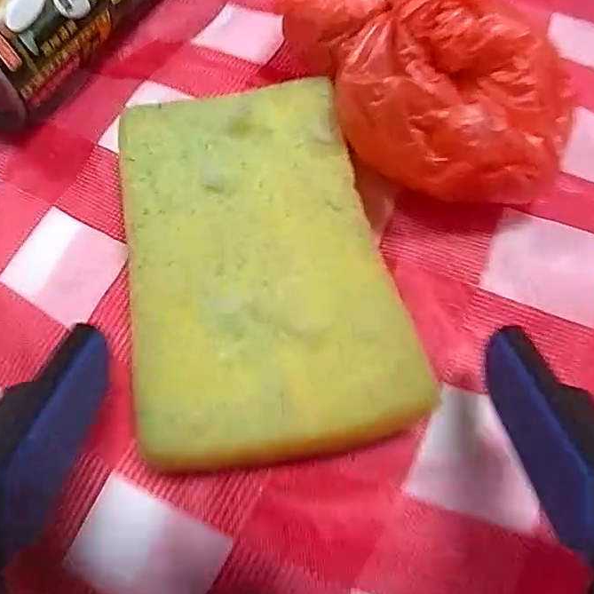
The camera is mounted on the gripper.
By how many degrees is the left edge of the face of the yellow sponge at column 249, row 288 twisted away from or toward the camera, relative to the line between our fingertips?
Away by 6 deg.
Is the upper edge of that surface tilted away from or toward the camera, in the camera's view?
Away.
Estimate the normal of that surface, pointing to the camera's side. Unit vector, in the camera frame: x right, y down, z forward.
(-0.10, -0.38, -0.92)
